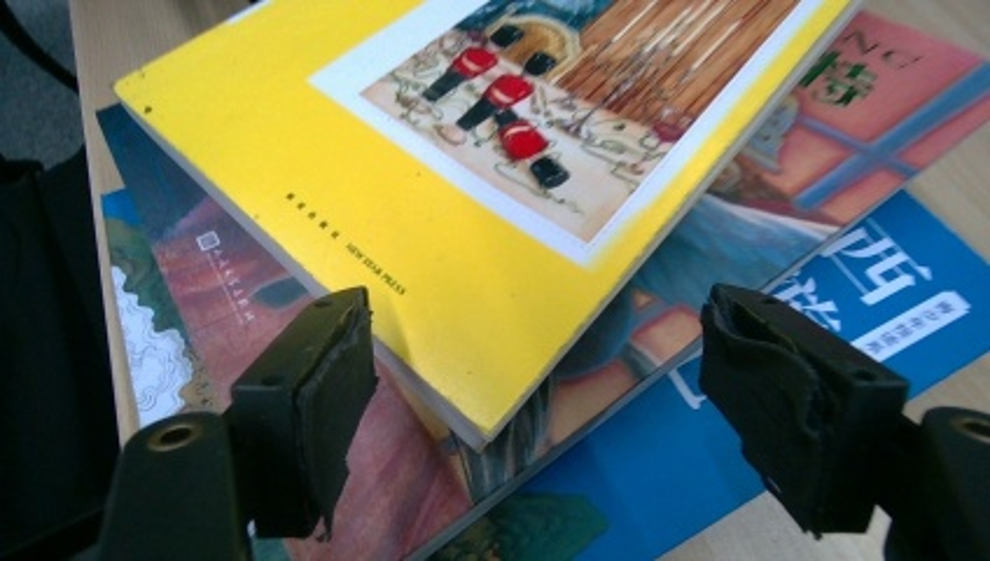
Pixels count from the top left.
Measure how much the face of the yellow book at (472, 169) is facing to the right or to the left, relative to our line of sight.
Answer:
4 degrees left.
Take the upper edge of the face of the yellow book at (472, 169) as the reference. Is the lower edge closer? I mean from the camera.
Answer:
Yes.
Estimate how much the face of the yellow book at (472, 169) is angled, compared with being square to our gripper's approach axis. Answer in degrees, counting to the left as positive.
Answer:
3
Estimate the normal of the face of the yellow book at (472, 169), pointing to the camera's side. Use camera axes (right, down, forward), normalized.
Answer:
x=-0.02, y=-0.45, z=-0.89
